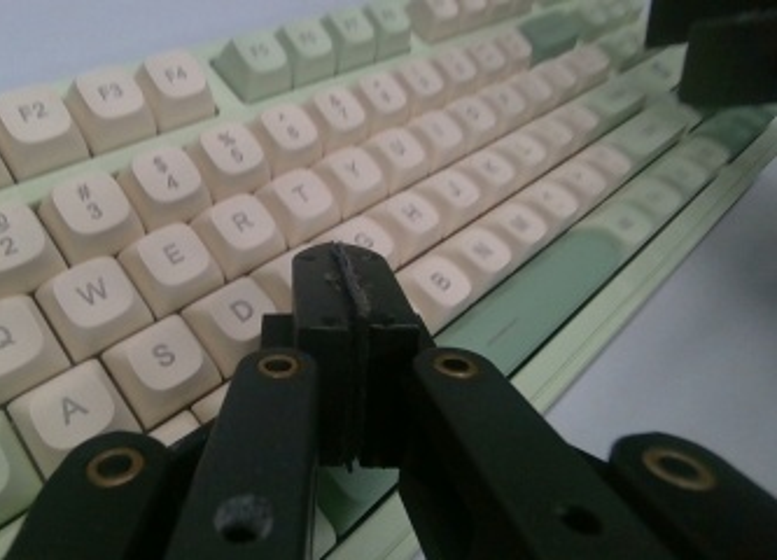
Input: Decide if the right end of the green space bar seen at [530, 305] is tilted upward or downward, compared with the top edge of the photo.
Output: Up
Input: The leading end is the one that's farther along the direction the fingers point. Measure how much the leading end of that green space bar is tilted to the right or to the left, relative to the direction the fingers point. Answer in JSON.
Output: {"direction": "right", "degrees": 51}
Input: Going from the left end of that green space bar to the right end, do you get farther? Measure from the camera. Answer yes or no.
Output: Yes
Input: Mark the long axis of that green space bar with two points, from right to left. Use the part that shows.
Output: [610, 238] and [458, 365]
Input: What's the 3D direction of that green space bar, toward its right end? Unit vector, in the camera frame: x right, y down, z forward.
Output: x=0.64, y=-0.39, z=0.66
